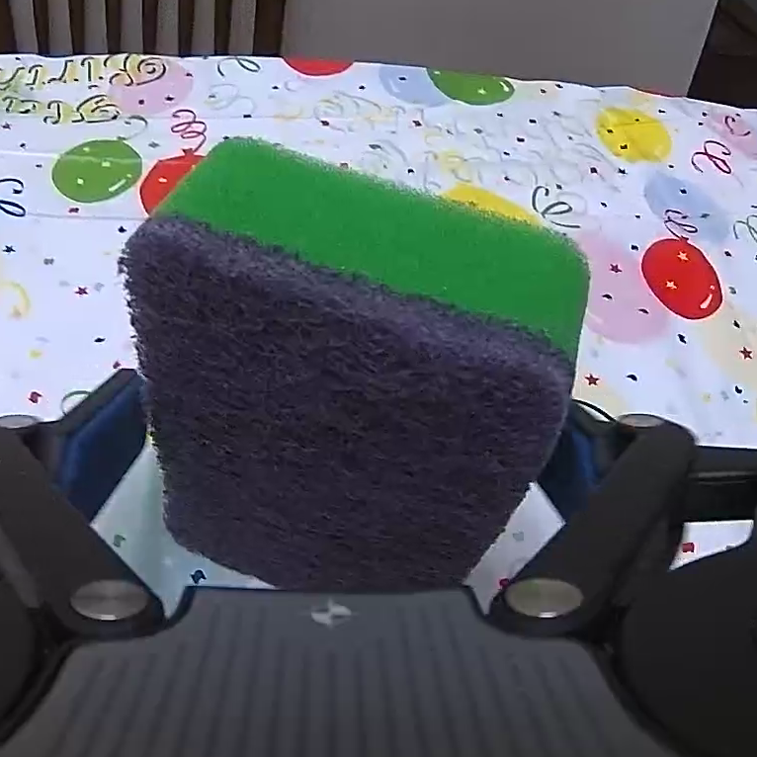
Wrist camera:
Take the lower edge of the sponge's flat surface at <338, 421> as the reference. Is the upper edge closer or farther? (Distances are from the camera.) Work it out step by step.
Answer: Normal (right, down, forward): x=-0.29, y=0.68, z=-0.68
Result: closer
